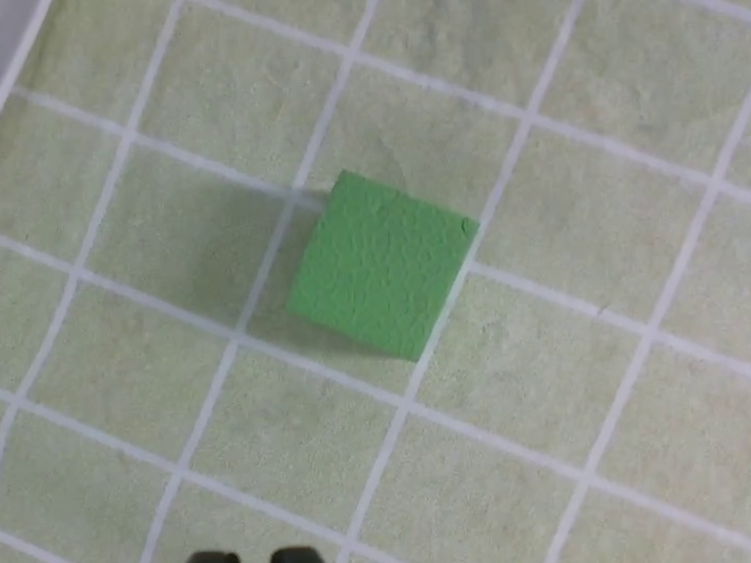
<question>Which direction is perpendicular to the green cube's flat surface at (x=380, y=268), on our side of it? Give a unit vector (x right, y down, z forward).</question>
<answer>[0.02, -0.10, -0.99]</answer>
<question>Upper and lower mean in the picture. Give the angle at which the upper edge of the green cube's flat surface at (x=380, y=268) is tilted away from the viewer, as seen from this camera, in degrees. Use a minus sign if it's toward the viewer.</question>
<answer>6</answer>
